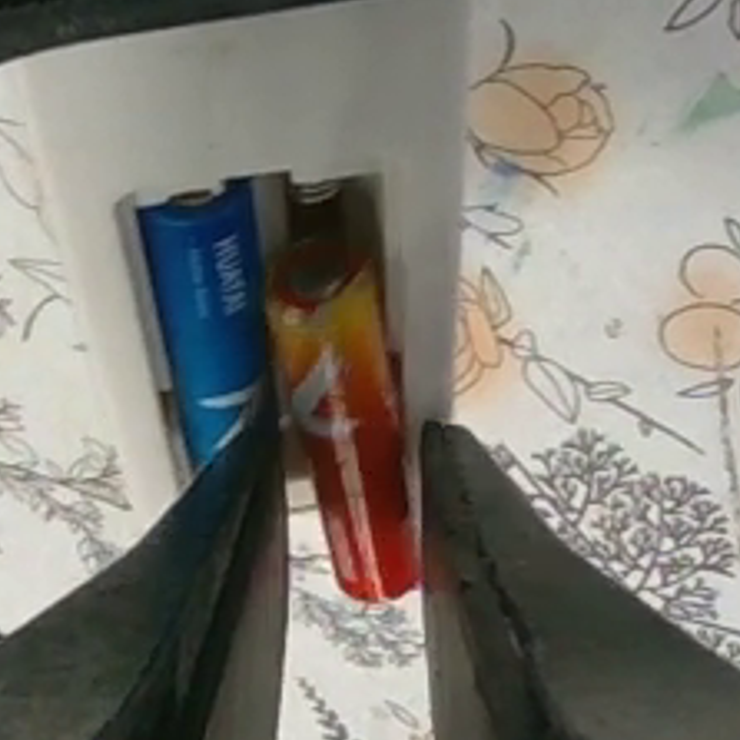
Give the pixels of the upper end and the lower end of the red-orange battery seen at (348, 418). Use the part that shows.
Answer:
(306, 241) and (390, 599)
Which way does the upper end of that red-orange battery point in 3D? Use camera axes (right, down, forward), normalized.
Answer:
[-0.17, -0.80, -0.58]
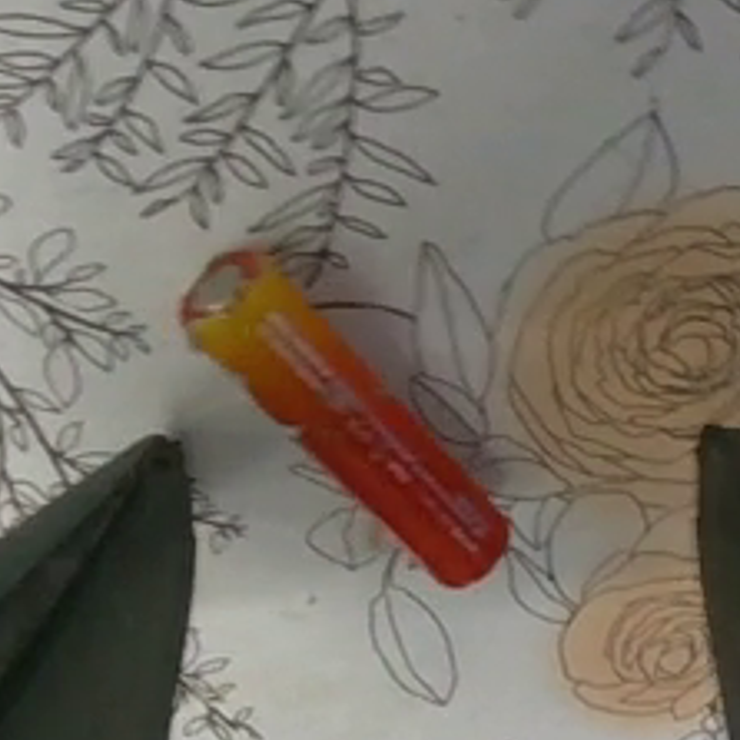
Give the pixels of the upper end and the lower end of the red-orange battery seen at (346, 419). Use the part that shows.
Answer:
(203, 270) and (489, 569)
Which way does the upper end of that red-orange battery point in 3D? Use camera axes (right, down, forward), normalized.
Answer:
[-0.62, -0.67, -0.42]
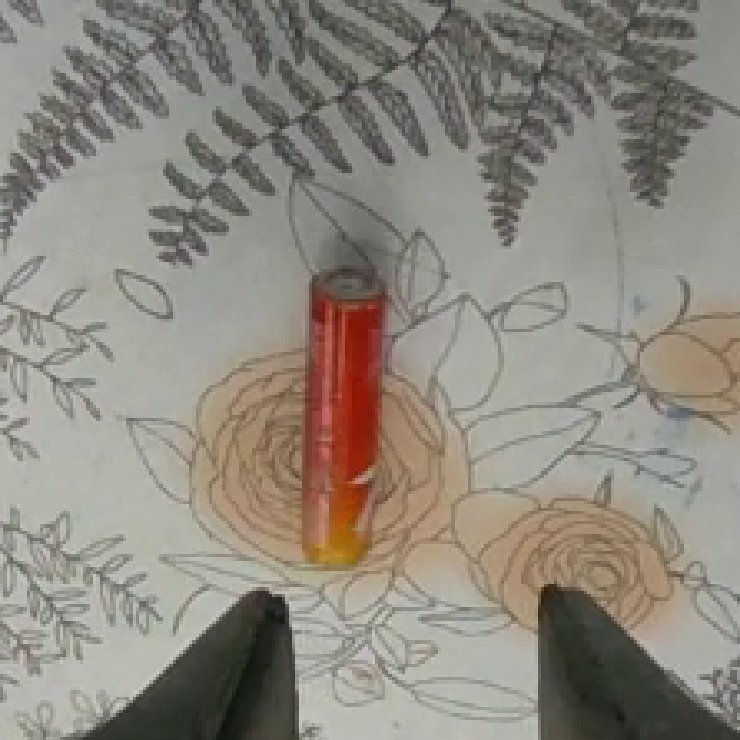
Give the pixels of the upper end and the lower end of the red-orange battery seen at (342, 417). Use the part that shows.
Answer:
(354, 270) and (329, 564)
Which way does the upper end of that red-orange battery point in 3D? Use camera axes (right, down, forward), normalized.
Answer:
[0.08, -0.87, -0.49]
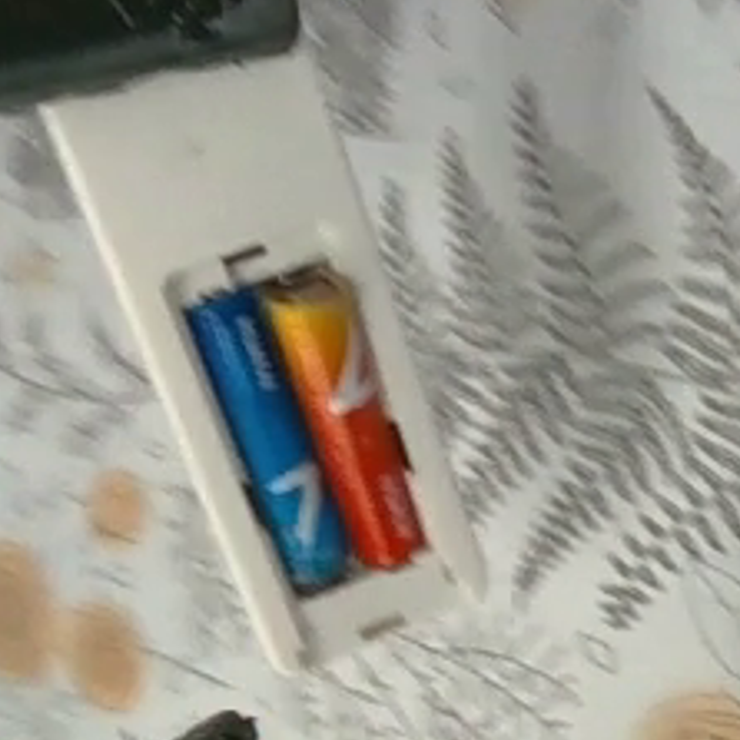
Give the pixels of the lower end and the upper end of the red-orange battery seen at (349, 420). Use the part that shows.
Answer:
(396, 567) and (300, 270)
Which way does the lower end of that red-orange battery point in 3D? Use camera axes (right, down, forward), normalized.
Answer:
[0.29, 0.93, 0.21]
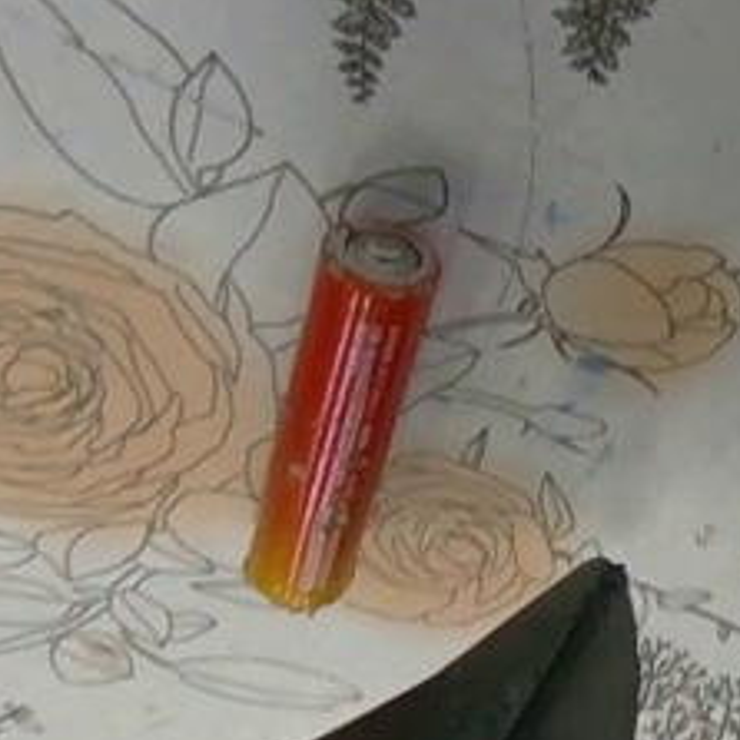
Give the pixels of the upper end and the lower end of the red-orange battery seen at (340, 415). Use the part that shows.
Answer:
(388, 225) and (291, 609)
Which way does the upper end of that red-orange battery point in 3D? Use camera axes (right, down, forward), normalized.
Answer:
[0.20, -0.78, -0.59]
